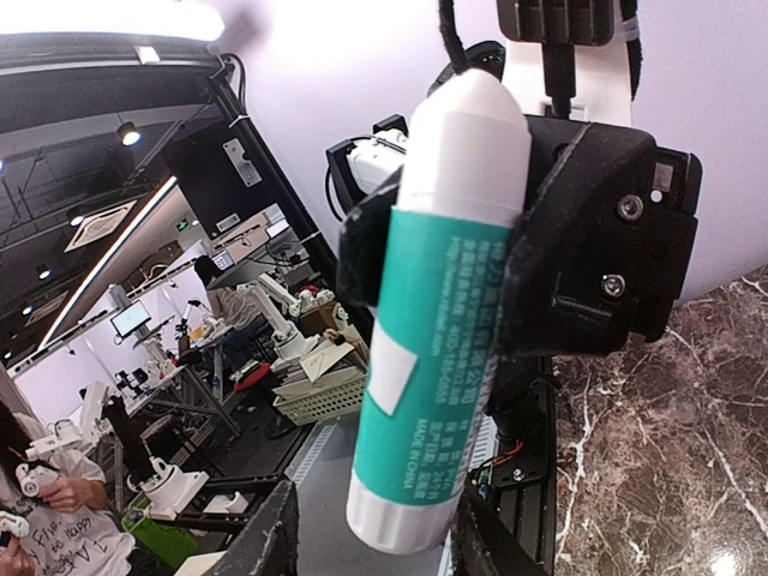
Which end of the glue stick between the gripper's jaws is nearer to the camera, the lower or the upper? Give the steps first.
Ends: upper <478, 70>; lower <389, 553>
Axis, lower to upper (right, down, forward): (0.15, -0.97, -0.18)
Result: Upper.
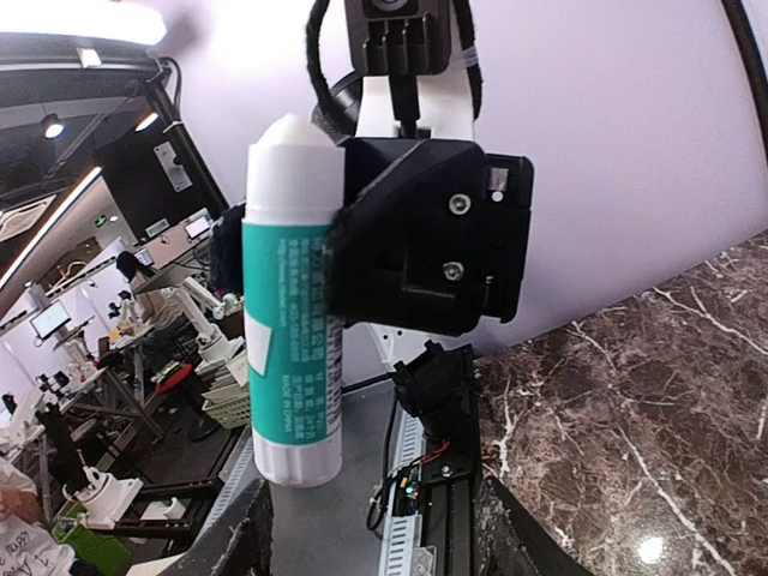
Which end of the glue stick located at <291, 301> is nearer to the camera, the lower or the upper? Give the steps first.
Ends: upper <292, 115>; lower <301, 487>
Axis, lower to upper (right, down, forward): (0.03, -0.97, -0.23)
Result: Upper.
